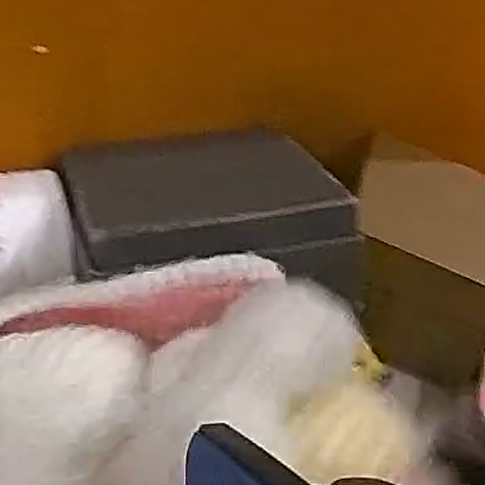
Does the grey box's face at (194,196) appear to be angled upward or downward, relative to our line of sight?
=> Up.
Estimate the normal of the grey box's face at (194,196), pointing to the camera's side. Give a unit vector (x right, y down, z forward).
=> x=-0.02, y=-0.88, z=-0.48
